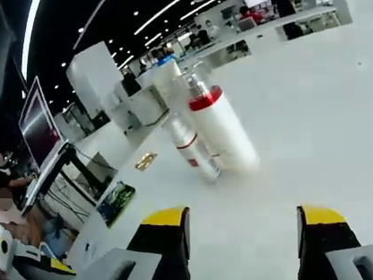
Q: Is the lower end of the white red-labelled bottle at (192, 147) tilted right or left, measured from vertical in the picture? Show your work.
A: Ends: lower (217, 178); upper (168, 115)
Result: Right
